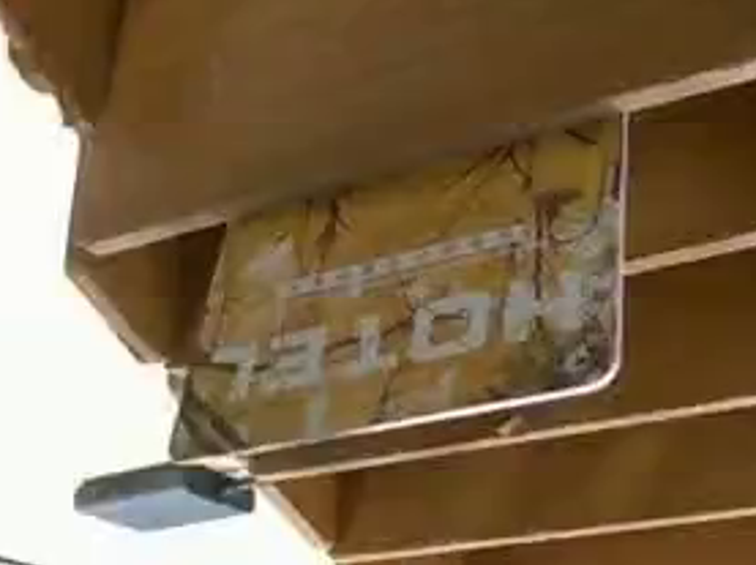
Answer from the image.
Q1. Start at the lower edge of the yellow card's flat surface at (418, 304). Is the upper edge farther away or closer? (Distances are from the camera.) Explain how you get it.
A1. Normal (right, down, forward): [-0.47, -0.62, -0.63]
Result: farther away

